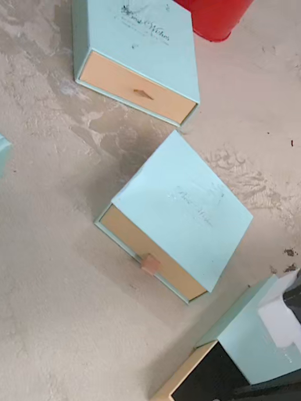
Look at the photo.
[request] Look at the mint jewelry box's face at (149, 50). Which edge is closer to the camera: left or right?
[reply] left
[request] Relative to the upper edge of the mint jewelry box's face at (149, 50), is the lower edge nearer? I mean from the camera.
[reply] yes
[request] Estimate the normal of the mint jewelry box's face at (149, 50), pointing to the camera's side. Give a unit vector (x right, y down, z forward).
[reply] (0.42, -0.45, -0.79)
